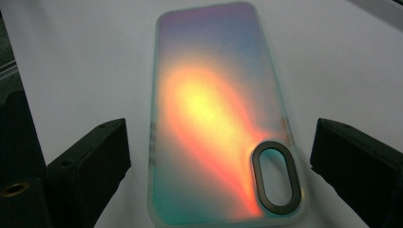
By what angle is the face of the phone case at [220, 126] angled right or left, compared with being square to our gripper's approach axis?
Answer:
Left by 7°.
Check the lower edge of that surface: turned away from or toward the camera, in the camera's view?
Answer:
Toward the camera.
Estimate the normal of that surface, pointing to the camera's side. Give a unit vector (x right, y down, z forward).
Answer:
[-0.08, -0.44, -0.89]
